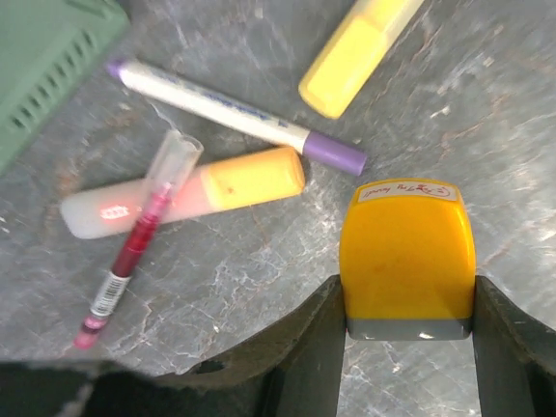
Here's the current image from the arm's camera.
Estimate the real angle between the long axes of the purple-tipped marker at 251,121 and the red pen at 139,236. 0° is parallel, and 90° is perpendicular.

76°

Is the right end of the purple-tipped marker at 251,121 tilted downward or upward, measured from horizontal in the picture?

down

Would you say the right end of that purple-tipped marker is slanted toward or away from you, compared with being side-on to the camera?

toward

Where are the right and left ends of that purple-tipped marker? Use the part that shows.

364,164 and 107,65

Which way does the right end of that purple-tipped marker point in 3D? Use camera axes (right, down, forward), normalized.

[0.93, 0.34, -0.15]

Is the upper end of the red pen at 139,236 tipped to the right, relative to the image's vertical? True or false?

true

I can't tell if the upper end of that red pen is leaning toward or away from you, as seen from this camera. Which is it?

toward

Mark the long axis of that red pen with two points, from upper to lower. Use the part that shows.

189,136 and 82,348

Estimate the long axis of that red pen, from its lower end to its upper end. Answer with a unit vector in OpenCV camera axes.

[0.47, -0.75, -0.47]

